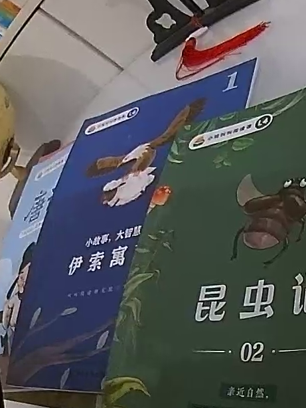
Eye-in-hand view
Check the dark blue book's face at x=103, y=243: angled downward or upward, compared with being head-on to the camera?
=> Upward.
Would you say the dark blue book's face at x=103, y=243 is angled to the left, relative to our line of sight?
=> Yes.
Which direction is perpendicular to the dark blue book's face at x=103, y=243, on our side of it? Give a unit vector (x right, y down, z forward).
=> (-0.57, -0.53, -0.63)
